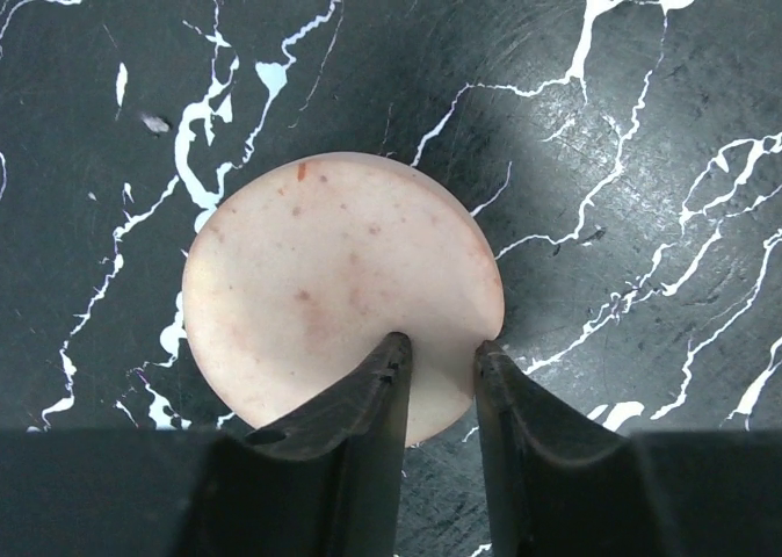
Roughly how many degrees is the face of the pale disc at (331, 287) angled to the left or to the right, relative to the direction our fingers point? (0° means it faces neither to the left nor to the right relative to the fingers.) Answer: left by 3 degrees
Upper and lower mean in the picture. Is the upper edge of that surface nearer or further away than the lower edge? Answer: nearer
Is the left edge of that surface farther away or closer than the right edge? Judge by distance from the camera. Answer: farther away
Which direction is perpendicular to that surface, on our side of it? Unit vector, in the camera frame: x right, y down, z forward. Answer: x=-0.14, y=0.37, z=-0.92
